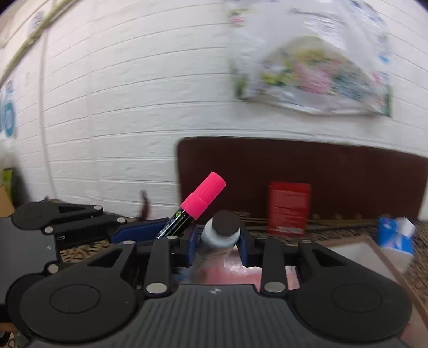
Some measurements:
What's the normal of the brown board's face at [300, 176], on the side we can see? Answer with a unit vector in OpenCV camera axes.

[-0.20, 0.28, -0.94]

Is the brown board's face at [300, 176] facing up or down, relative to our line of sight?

Down.

